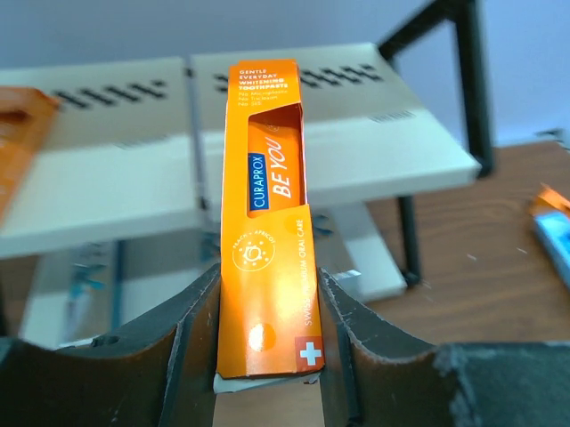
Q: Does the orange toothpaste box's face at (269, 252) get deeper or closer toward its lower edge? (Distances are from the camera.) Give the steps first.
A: Normal (right, down, forward): [0.01, -0.50, -0.87]
Result: Closer.
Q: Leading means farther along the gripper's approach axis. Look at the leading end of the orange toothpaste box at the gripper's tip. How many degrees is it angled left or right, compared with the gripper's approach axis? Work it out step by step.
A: Ends: upper (263, 59); lower (268, 389)
Axis, lower to upper (right, down, forward): [-0.04, -0.85, 0.52]
Fingers: [0.00, -0.74, 0.67]
Result: 3° left.
